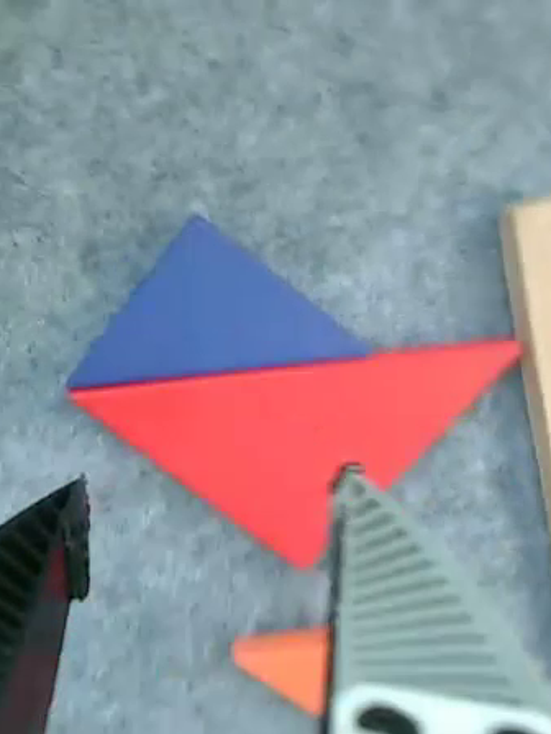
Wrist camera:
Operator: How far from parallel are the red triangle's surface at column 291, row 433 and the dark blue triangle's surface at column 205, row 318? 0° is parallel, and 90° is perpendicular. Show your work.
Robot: Normal (right, down, forward): x=0.07, y=0.29, z=-0.96
Other normal: x=0.06, y=0.22, z=-0.97
Result: 4°.
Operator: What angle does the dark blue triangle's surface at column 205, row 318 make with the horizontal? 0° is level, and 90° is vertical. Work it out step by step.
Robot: Normal (right, down, forward): x=0.06, y=0.22, z=-0.97
Up: x=0.07, y=0.23, z=-0.97
Result: 1°.
